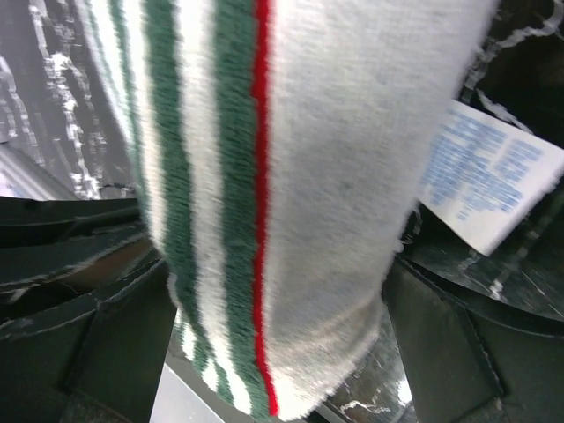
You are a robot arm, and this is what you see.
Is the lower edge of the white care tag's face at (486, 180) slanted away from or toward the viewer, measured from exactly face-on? away
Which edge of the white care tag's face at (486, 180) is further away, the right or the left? left
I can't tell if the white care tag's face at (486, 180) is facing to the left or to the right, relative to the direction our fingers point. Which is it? left
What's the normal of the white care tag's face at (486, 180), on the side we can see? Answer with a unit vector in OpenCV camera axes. (-0.62, 0.38, -0.69)
